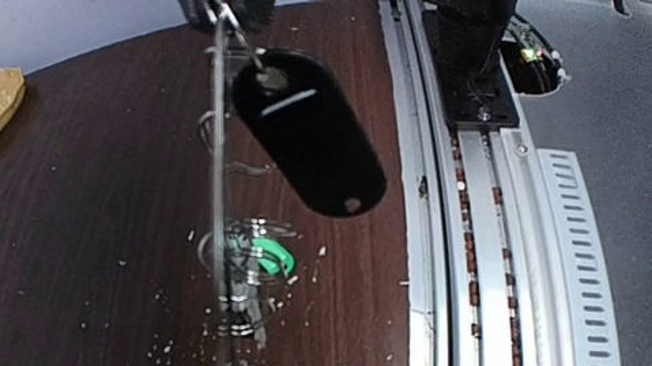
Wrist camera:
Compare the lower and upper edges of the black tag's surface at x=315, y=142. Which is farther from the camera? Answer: Lower.
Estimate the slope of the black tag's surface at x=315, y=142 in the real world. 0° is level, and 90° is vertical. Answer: 81°.
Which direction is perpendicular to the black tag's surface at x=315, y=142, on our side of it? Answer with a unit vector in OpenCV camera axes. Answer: [0.14, 0.65, -0.75]
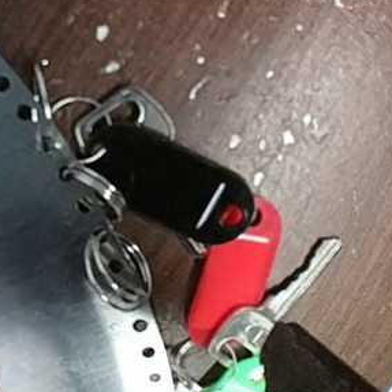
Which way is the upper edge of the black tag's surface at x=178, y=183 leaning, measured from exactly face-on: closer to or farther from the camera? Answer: Closer.
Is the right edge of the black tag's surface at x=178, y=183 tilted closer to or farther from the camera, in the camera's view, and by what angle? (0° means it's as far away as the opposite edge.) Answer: Farther by 1°.
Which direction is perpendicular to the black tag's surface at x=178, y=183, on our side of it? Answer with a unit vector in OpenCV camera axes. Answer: [0.06, 0.30, -0.95]
